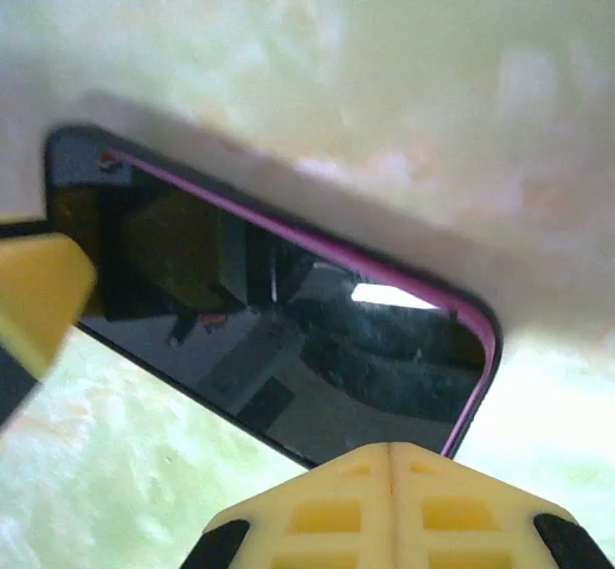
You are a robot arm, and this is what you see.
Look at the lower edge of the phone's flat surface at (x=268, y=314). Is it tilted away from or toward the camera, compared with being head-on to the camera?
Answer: away from the camera
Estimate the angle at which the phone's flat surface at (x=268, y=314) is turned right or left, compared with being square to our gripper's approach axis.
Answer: 20 degrees left
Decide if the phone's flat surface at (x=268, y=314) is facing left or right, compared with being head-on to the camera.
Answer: left
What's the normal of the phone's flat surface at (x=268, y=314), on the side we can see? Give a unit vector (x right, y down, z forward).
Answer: (-0.49, 0.30, -0.82)
